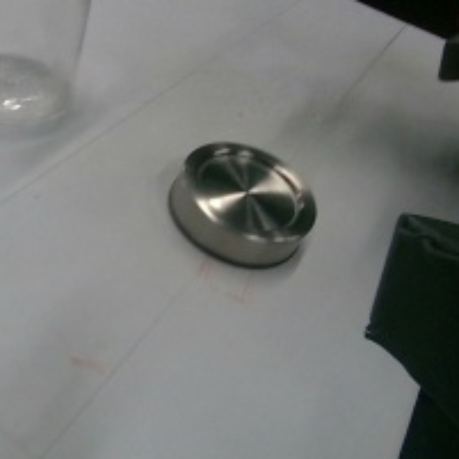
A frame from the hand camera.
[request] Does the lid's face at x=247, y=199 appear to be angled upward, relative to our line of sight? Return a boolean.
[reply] True
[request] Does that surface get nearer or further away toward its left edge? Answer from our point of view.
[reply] Nearer.
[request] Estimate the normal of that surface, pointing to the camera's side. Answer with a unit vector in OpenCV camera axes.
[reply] (0.39, -0.66, -0.65)
